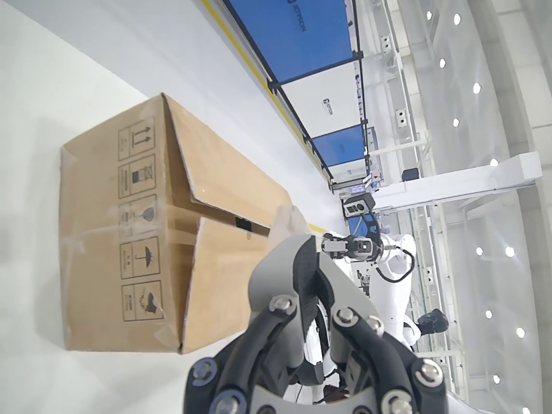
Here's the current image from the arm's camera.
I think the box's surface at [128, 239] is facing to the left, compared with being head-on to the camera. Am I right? Yes.
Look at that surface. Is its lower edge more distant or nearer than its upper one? Nearer.
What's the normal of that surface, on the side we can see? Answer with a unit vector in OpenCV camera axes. [-0.41, -0.24, -0.88]
